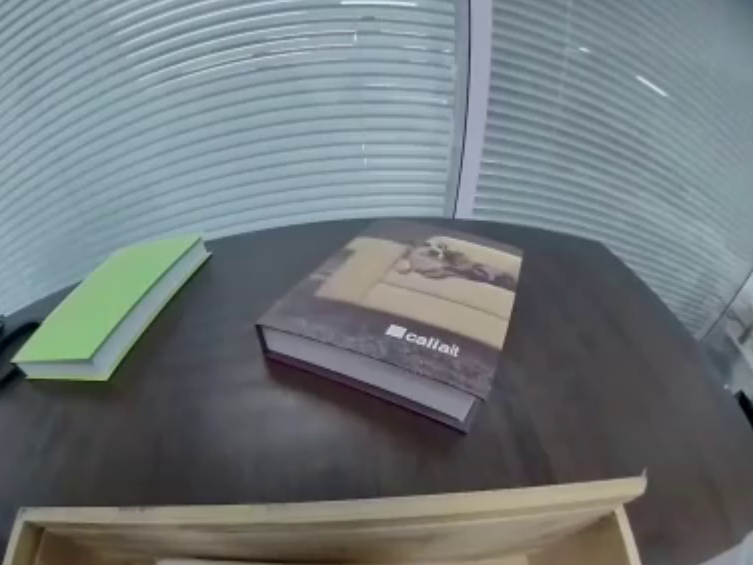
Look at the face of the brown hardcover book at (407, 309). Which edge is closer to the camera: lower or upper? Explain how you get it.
Normal (right, down, forward): x=0.04, y=-0.87, z=-0.49
Result: the lower edge
